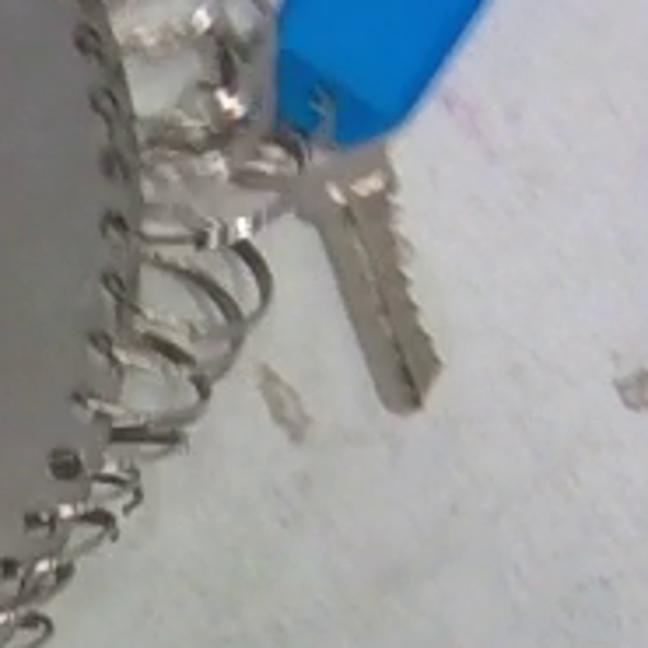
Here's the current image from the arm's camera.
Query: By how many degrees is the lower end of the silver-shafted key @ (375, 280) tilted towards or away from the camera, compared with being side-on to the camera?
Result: away from the camera by 2°
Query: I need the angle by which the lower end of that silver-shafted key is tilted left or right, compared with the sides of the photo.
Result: right by 17°
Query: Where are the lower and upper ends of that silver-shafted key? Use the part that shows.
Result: (416, 411) and (334, 148)
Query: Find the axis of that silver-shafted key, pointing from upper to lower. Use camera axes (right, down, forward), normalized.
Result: x=0.31, y=0.95, z=0.05
